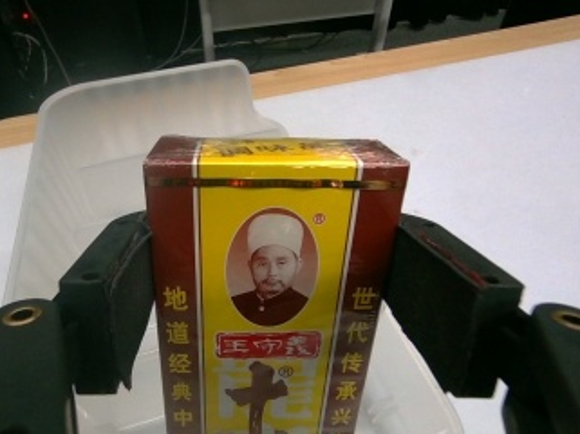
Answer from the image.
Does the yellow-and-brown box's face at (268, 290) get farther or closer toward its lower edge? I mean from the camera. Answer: farther
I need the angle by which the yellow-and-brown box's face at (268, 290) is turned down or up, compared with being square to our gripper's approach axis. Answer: down by 1 degree
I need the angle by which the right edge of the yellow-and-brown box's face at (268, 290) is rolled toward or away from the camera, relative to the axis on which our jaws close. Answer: 0 degrees
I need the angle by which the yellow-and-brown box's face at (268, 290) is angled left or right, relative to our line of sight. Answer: right by 6 degrees
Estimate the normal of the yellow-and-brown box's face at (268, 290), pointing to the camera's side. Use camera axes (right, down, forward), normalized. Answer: x=0.14, y=0.32, z=-0.94
